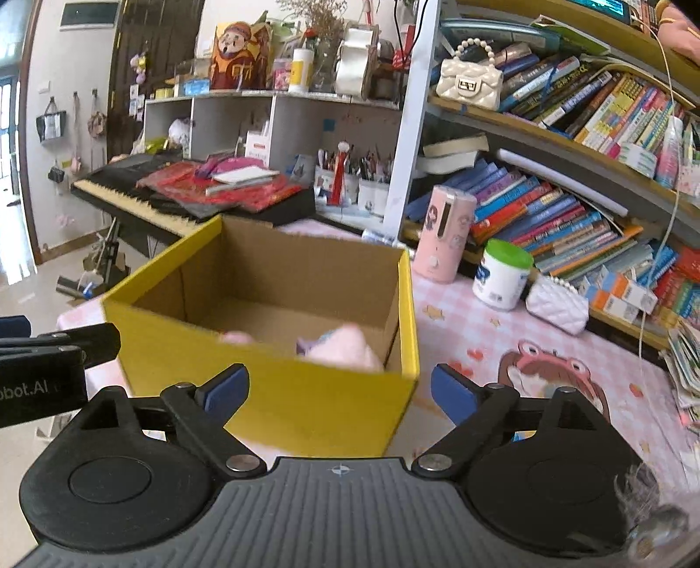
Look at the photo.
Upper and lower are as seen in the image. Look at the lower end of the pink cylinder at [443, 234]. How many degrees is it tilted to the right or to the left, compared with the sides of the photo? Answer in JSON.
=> {"direction": "left", "degrees": 15}
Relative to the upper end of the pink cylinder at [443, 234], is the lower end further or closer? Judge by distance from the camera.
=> further
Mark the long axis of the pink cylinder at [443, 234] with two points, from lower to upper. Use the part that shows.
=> [431, 280] and [455, 189]
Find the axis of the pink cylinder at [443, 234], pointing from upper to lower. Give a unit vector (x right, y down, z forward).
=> x=-0.15, y=0.88, z=0.46
